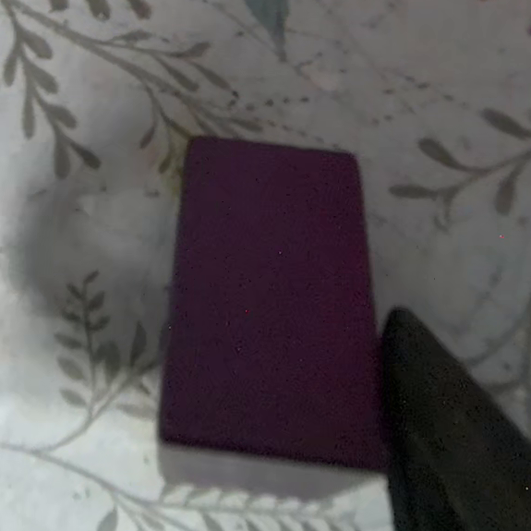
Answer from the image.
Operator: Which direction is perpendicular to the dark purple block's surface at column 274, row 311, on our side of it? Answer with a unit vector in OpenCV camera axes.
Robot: [0.15, -0.36, -0.92]
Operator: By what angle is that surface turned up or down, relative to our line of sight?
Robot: Up by 18°
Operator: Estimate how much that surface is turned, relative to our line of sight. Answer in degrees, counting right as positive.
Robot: 10
